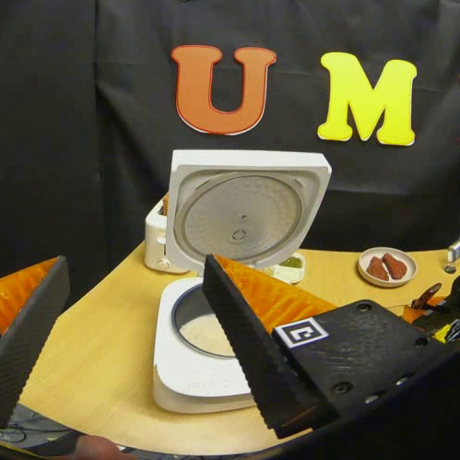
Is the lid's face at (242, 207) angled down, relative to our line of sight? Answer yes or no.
yes
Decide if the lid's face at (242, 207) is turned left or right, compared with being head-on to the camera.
right
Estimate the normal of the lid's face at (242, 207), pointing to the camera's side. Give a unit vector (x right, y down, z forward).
[0.14, 0.70, -0.70]
